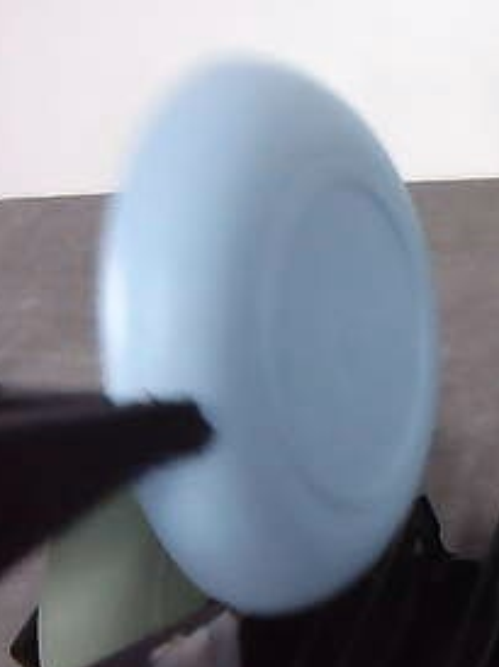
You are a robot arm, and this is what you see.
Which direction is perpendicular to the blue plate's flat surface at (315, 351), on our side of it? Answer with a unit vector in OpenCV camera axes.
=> (0.78, 0.02, -0.62)
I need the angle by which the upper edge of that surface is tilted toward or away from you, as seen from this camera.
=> 2° toward
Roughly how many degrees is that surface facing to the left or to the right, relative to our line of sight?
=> 55° right
